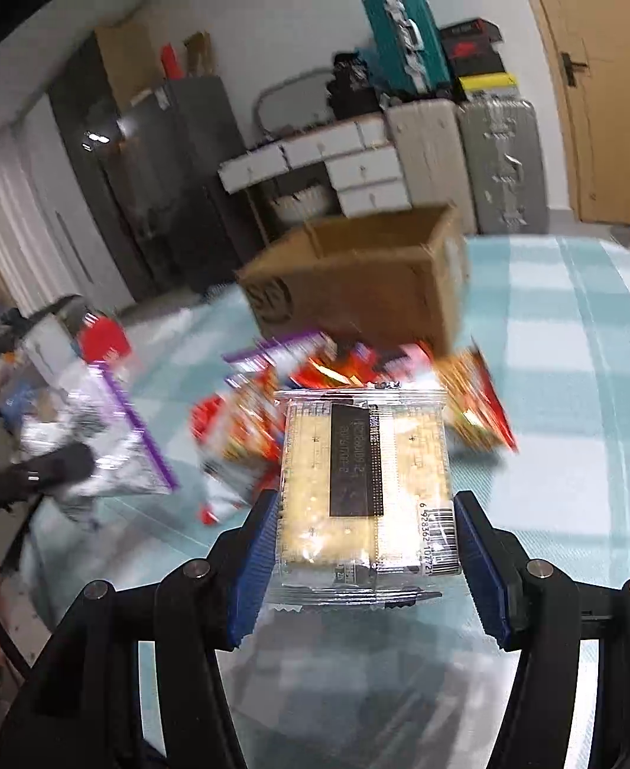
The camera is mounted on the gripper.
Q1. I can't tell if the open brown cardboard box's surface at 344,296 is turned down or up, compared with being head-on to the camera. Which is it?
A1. Down

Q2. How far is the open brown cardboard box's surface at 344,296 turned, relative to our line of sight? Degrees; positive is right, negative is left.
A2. -29

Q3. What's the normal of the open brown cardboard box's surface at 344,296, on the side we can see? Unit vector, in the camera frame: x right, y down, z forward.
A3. x=-0.48, y=0.63, z=-0.61

